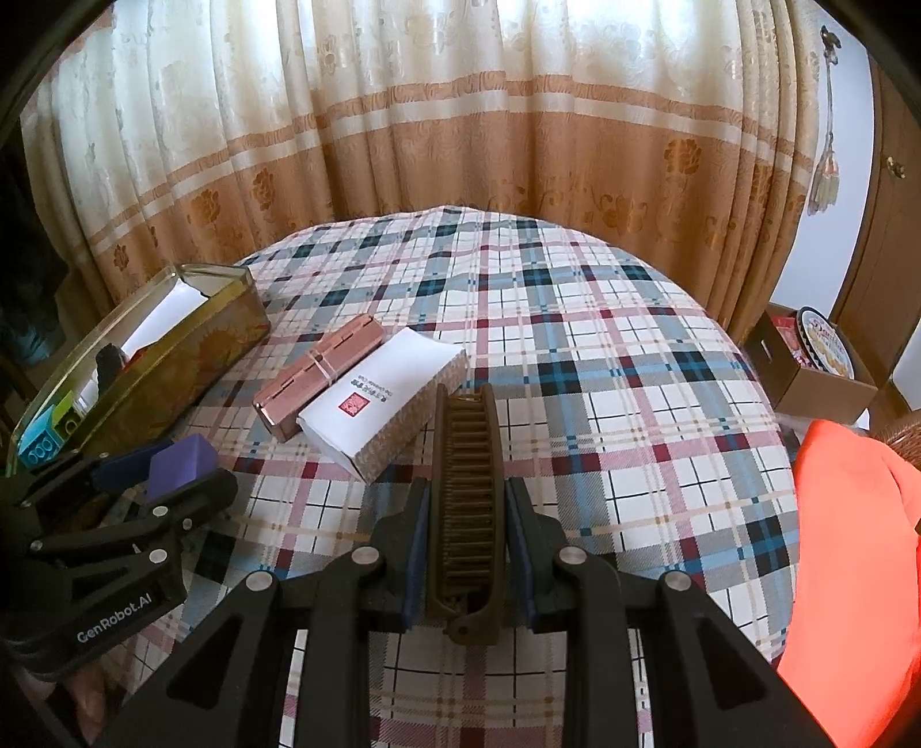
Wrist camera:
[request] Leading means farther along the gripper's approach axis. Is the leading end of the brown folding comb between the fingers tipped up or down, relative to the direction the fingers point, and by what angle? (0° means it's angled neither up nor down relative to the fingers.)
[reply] 33 degrees up
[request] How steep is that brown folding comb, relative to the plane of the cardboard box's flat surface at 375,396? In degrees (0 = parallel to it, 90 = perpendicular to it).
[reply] 2 degrees
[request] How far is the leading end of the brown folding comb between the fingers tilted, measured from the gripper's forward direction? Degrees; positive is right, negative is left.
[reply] -1
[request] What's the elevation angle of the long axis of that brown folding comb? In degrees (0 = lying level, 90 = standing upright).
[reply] 1 degree
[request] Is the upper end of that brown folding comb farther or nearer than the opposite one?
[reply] Farther
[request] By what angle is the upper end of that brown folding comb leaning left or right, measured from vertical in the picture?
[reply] 1 degree left
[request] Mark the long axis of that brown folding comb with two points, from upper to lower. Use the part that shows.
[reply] 466,384 and 470,644
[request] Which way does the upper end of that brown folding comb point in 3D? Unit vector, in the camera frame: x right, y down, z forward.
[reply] x=0.00, y=-0.70, z=0.71
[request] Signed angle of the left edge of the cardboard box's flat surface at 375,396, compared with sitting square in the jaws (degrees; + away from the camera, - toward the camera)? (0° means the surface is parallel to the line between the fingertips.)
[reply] 3
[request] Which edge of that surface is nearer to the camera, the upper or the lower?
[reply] The lower edge
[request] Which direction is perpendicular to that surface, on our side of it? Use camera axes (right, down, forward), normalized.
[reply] x=-0.06, y=-0.69, z=-0.72
